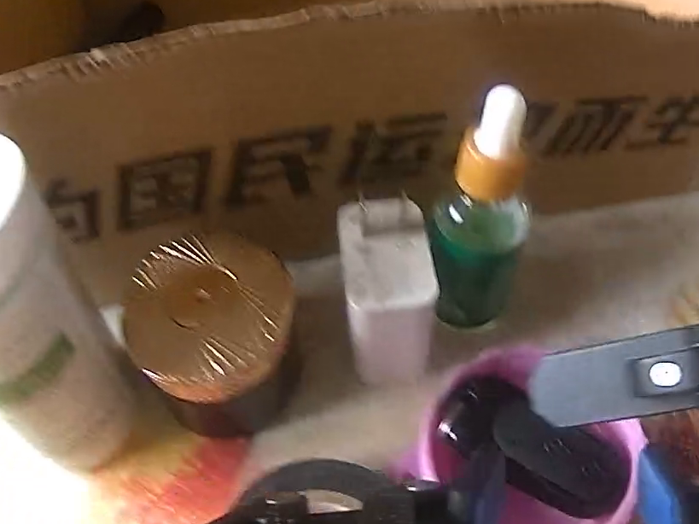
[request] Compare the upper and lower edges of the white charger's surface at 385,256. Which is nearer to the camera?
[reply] Lower.
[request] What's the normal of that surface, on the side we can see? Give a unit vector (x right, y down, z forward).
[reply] [-0.04, -0.57, -0.82]
